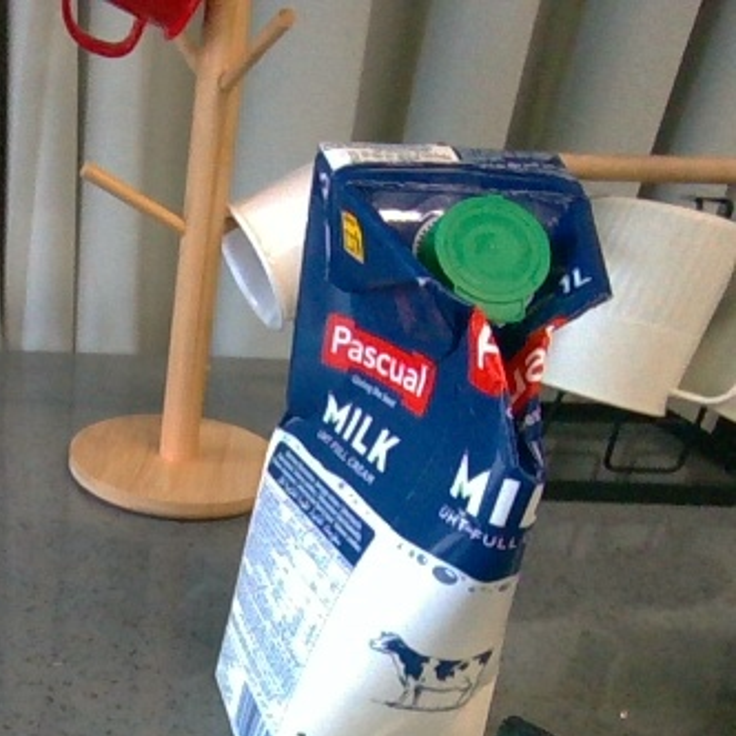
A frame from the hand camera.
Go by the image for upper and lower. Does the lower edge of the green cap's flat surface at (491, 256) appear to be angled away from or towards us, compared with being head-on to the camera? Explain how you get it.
Normal (right, down, forward): (0.29, -0.44, -0.85)
Result: Towards
